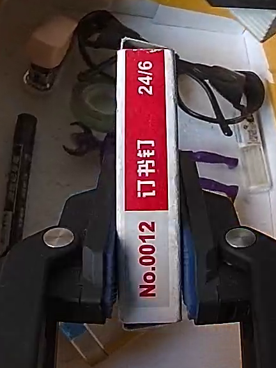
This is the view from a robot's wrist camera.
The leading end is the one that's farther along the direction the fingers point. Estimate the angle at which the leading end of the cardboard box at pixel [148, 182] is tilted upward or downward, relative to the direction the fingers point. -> up by 55°
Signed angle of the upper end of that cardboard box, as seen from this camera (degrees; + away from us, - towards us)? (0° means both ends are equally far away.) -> 2
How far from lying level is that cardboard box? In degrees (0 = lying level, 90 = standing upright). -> 16°
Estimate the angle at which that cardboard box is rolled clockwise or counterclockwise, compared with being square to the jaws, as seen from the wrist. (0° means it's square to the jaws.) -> CCW by 2°
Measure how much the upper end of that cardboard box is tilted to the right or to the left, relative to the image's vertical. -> left by 1°
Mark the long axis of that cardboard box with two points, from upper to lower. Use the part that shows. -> [145, 39] and [151, 324]
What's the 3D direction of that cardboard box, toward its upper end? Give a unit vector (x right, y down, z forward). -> x=-0.02, y=-1.00, z=0.02
